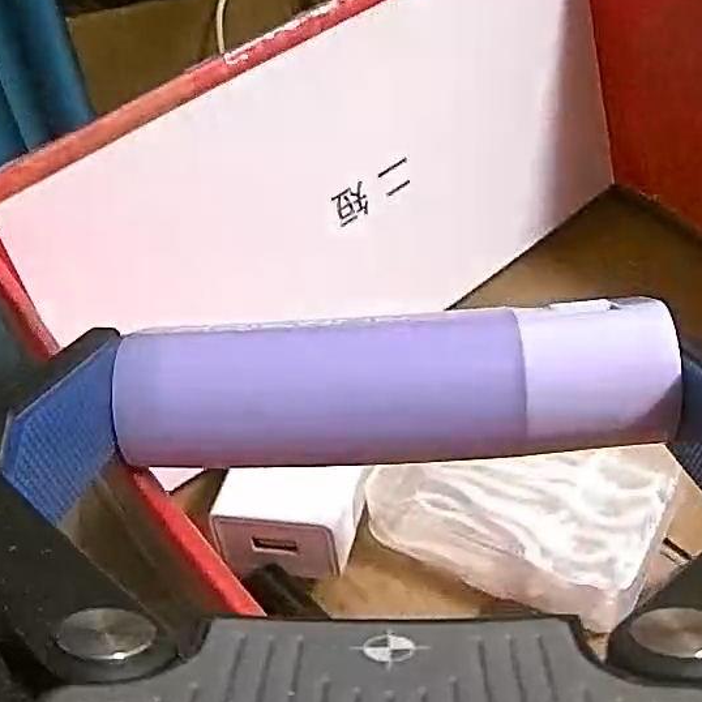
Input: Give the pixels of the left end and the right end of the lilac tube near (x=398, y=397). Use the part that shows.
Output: (x=113, y=411) and (x=682, y=367)
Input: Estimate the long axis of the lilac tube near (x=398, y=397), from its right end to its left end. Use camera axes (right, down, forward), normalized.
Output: [-0.99, 0.08, 0.11]
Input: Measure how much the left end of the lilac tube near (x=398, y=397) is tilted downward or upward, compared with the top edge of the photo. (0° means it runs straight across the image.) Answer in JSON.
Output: {"direction": "down", "degrees": 4}
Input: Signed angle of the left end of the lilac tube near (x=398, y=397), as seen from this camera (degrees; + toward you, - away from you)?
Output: -4
